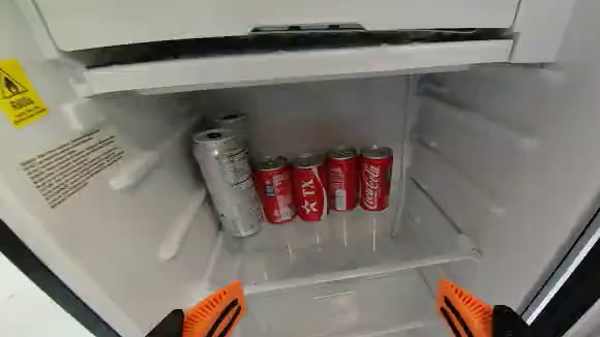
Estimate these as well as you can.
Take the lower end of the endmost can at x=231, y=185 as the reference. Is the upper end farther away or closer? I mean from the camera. Closer.
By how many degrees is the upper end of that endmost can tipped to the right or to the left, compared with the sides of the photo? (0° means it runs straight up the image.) 20° to the left.
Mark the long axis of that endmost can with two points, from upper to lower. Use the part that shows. x=211, y=129 and x=249, y=235
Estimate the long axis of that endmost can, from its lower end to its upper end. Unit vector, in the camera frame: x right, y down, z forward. [-0.14, -0.92, -0.37]
